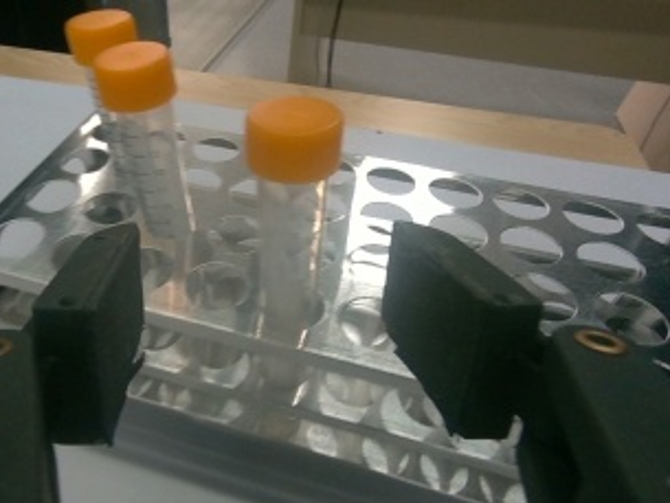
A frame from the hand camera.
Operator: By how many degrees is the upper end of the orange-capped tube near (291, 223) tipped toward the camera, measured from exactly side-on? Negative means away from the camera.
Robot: 44
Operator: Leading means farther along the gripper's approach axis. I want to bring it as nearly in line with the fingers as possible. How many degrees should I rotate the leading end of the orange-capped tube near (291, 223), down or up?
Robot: Turn it up by 63°
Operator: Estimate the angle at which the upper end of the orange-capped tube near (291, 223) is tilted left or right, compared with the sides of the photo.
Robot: Right by 1°
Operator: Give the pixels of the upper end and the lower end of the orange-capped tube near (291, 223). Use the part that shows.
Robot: (294, 97) and (288, 345)
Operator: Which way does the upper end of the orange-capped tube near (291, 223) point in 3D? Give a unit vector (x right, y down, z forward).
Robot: (0.08, -0.72, -0.69)
